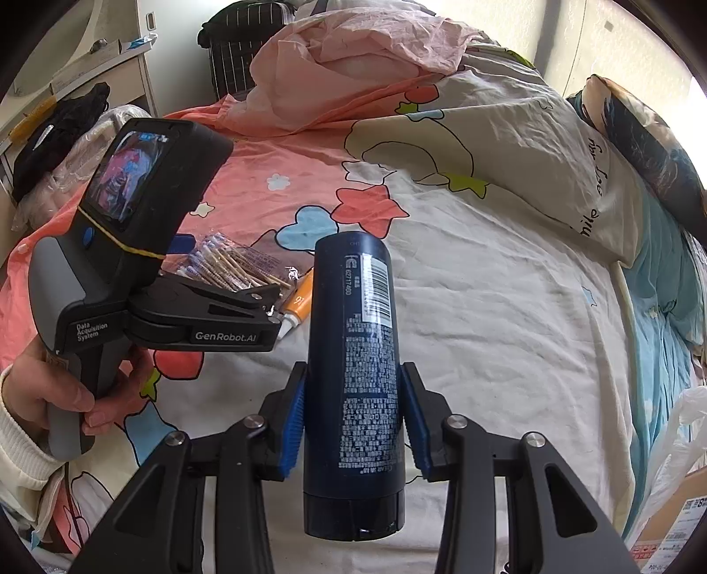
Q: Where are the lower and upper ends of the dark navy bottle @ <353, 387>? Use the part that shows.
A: <352, 540> and <354, 231>
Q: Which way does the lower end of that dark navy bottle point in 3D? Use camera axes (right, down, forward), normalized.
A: [-0.01, 0.85, -0.52]
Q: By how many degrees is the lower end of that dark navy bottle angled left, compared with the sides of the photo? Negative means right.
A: 0
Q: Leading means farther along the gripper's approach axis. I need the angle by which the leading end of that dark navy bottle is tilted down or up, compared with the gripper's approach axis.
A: 47° up
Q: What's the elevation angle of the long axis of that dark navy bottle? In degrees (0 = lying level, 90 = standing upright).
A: 3°
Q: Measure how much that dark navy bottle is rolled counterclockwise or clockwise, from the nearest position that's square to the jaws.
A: 0°
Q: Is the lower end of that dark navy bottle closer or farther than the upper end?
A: Closer
